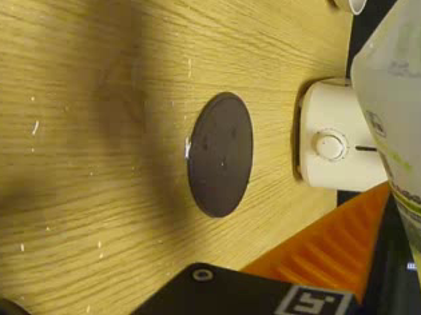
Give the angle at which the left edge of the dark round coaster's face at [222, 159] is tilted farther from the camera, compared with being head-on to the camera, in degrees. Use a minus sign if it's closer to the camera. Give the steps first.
Normal (right, down, forward): (0.85, 0.16, -0.49)
Result: -62
